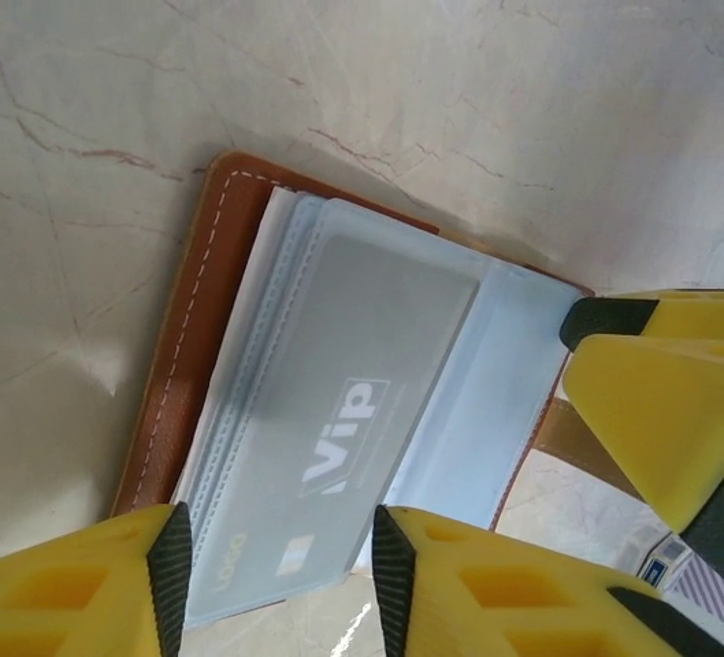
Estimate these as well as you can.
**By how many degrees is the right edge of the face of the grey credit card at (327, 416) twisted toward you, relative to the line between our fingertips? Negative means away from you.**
-35

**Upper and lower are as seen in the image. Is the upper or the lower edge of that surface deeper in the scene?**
Lower

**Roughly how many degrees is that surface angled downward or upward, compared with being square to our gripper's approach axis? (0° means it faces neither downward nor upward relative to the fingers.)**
1 deg down

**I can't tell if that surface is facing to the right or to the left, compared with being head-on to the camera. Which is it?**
Right

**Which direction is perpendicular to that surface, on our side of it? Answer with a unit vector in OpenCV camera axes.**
x=0.68, y=0.37, z=-0.64

